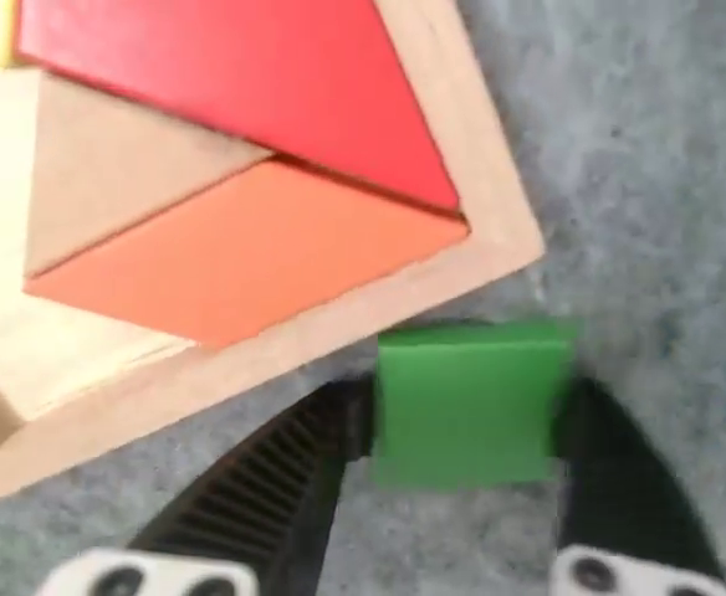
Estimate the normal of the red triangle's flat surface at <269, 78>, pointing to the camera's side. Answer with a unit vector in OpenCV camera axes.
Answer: (-0.04, 0.39, -0.92)
